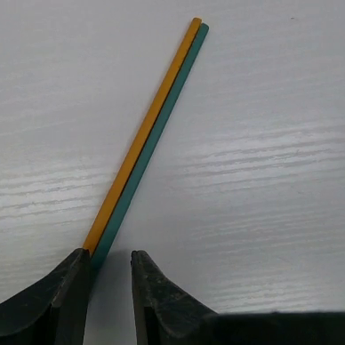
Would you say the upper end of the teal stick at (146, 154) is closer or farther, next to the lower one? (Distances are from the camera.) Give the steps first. Ends: upper (206, 24); lower (93, 269)
Axis, lower to upper (right, down, forward): (0.41, -0.90, 0.14)
Result: farther
